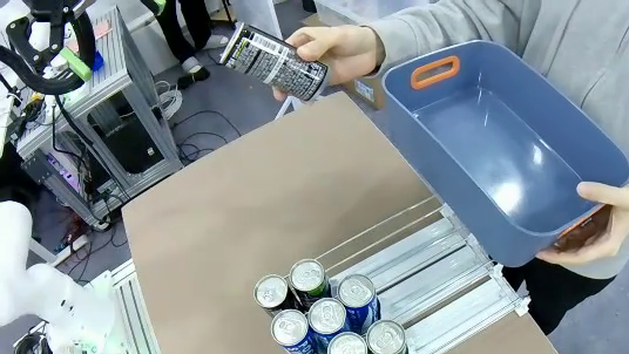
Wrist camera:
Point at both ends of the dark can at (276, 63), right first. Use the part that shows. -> (323, 89) and (228, 39)
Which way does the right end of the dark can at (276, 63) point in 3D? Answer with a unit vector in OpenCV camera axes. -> (0.82, 0.40, 0.41)
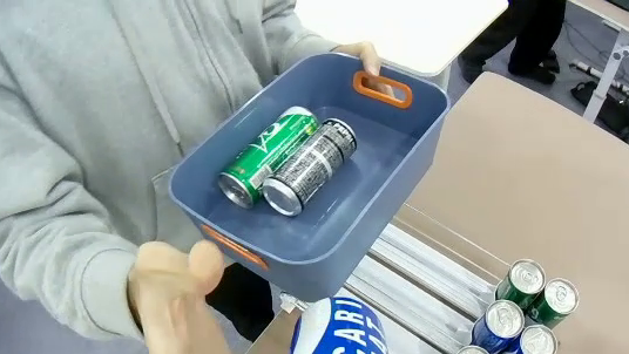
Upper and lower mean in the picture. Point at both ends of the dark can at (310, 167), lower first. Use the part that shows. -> (273, 207) and (349, 127)
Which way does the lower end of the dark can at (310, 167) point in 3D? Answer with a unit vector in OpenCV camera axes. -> (-0.59, 0.64, -0.49)
